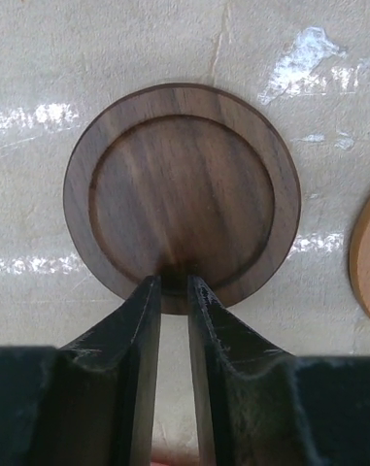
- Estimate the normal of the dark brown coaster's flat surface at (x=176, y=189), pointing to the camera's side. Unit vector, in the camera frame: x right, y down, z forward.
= x=-0.08, y=0.31, z=-0.95
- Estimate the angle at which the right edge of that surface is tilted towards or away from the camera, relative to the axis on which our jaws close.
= 5° towards
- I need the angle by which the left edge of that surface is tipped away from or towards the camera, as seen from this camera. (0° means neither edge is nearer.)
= 6° away
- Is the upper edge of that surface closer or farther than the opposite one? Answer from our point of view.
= Closer
